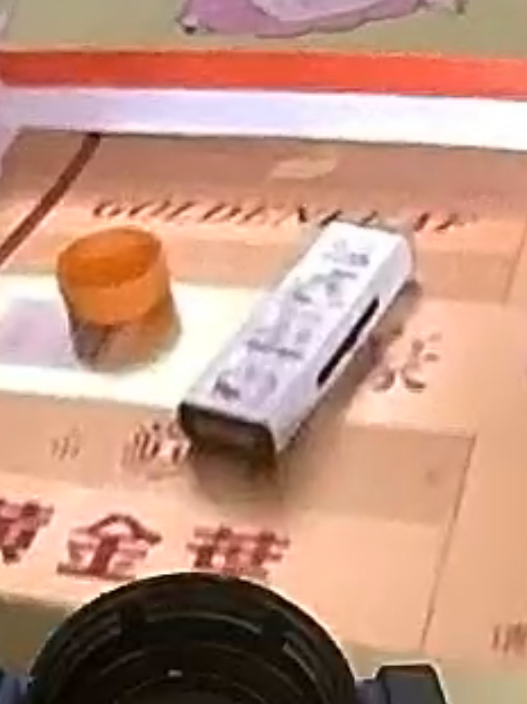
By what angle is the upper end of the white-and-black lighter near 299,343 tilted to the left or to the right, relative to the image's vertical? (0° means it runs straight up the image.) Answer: right by 39°
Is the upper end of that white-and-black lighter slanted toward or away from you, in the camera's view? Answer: away
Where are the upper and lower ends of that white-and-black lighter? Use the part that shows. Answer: 393,226 and 204,460
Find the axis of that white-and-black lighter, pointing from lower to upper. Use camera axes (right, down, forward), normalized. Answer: [0.50, -0.60, 0.62]
